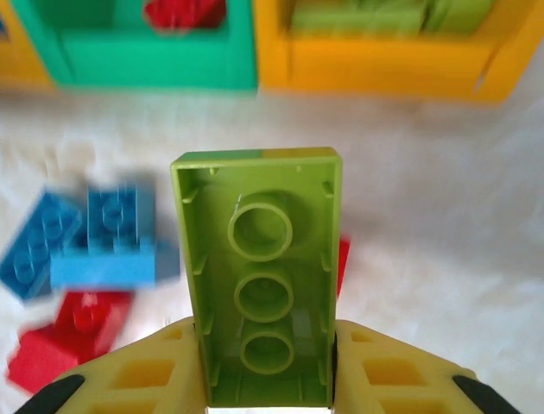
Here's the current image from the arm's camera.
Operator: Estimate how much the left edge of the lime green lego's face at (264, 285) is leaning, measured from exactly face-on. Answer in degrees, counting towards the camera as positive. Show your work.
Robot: Normal (right, down, forward): x=-0.03, y=0.30, z=-0.95
Result: -3
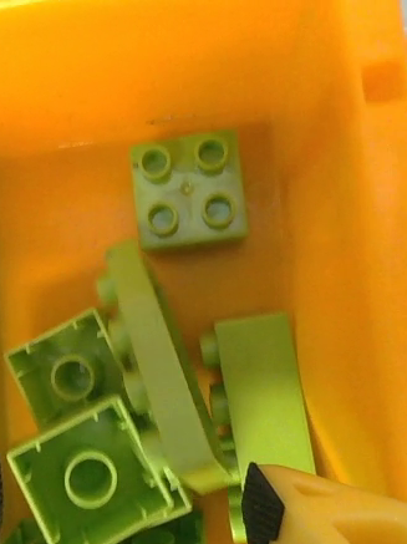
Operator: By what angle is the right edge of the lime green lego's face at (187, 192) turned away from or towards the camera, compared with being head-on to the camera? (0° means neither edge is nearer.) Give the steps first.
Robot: Normal (right, down, forward): x=-0.03, y=-0.03, z=-1.00
Result: Towards the camera by 4 degrees
